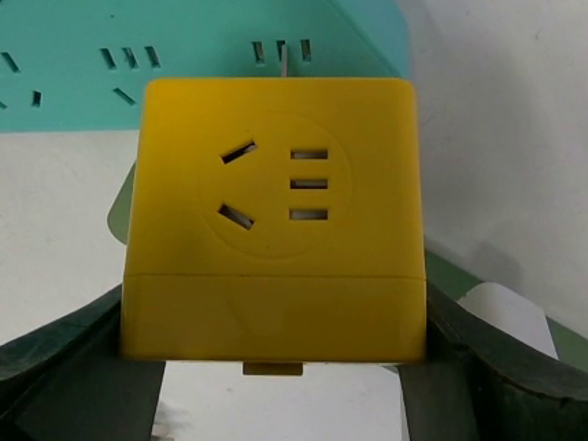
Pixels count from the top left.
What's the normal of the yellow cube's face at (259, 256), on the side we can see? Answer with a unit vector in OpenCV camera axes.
(-0.04, -0.23, -0.97)
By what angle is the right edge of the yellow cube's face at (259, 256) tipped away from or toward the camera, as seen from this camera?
6 degrees toward
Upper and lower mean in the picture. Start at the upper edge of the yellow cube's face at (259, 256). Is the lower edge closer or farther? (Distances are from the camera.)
closer
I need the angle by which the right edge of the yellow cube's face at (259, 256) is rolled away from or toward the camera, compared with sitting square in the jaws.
1 degree toward
